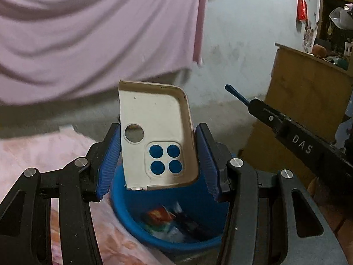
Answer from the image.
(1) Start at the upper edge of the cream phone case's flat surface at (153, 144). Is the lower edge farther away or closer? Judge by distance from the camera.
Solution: closer
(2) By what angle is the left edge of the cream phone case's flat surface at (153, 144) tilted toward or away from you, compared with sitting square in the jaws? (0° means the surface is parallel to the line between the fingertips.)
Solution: 7° toward me
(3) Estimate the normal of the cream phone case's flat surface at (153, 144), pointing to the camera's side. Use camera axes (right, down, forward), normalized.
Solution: [0.23, -0.30, -0.93]
